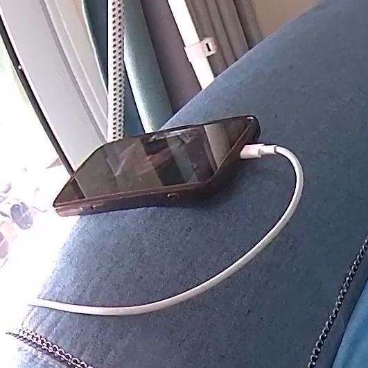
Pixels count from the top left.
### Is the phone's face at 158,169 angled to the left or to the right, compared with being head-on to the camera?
left

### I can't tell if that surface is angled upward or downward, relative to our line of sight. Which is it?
up

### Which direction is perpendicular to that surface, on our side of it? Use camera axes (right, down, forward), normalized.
[-0.42, -0.77, -0.47]

